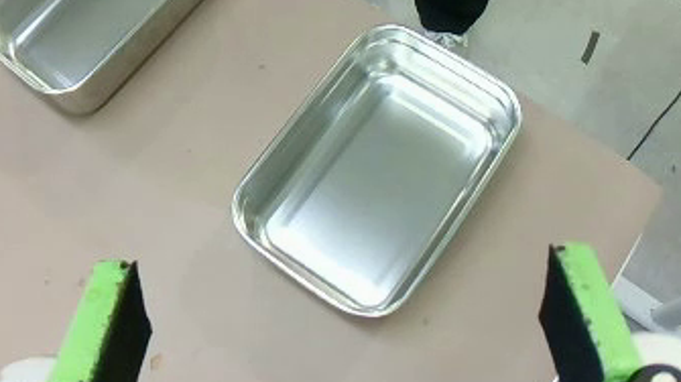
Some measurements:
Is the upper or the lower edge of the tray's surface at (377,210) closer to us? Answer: Lower.
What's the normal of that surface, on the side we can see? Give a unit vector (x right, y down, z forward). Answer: [0.01, -0.32, -0.95]
